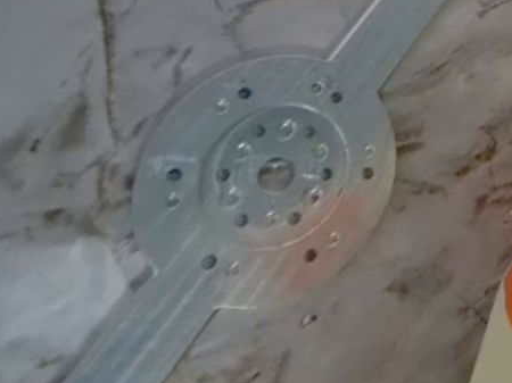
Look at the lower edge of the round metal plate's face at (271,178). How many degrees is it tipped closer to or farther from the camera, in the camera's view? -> closer to the camera by 4 degrees
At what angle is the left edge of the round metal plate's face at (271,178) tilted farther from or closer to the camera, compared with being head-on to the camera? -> closer to the camera by 11 degrees
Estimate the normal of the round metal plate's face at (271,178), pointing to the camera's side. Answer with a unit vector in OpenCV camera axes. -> (0.18, -0.05, -0.98)
